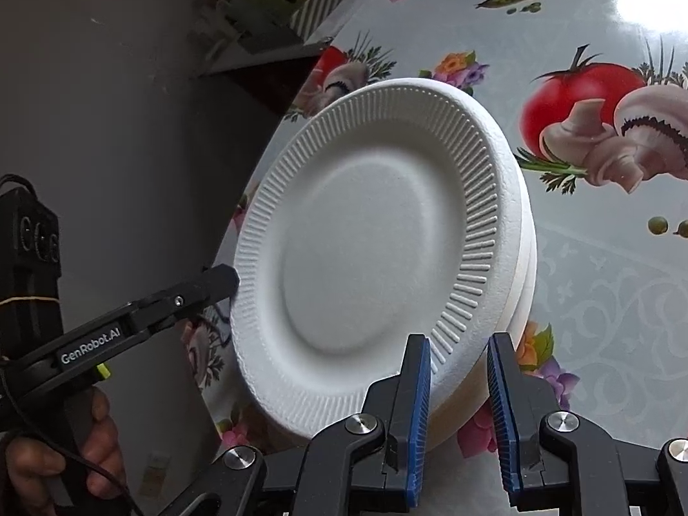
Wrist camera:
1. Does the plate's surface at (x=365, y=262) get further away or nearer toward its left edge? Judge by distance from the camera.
further away
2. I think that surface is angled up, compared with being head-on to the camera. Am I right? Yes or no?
yes
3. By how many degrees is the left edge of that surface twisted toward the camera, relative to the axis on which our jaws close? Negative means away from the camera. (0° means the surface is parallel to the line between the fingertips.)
-30
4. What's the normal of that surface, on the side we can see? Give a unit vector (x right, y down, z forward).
[-0.70, -0.29, -0.65]
